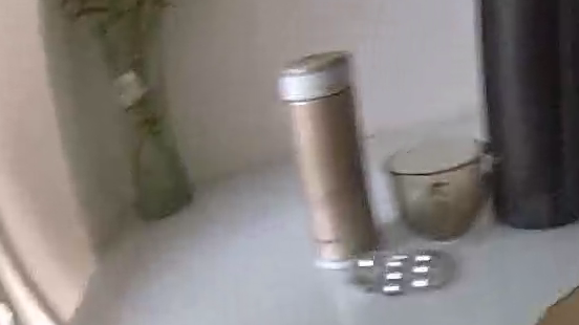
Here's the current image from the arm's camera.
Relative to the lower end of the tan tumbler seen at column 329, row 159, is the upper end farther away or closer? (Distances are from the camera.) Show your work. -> Ends: upper column 314, row 55; lower column 351, row 263
Axis, lower to upper (right, down, forward): [-0.23, -0.93, -0.27]
Result: closer
